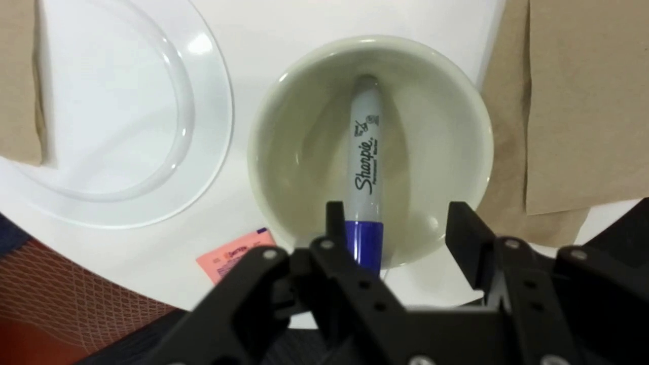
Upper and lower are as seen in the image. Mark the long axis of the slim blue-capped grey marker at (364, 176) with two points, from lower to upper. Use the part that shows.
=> (363, 275) and (364, 76)
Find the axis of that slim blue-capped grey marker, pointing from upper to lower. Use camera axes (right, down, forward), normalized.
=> x=-0.02, y=0.99, z=-0.16
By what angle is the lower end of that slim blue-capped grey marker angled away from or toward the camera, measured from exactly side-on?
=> toward the camera by 11 deg
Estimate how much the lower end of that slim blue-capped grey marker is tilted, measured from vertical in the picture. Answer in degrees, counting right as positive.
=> 0
